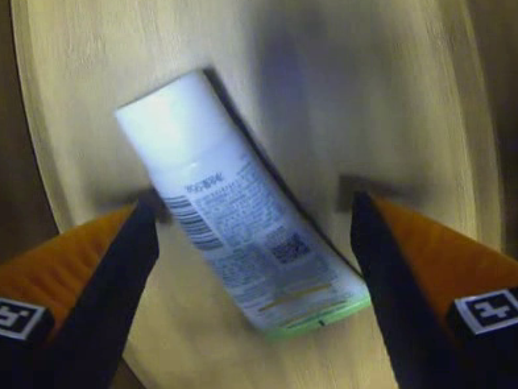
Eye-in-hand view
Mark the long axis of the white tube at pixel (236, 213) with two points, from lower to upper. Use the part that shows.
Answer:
(327, 328) and (154, 89)
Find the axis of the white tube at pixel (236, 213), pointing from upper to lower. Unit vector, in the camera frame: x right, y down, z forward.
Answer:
(0.49, 0.83, 0.25)
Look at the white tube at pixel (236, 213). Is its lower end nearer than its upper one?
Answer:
no
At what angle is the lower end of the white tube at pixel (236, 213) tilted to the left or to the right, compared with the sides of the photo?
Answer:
to the right by 36°
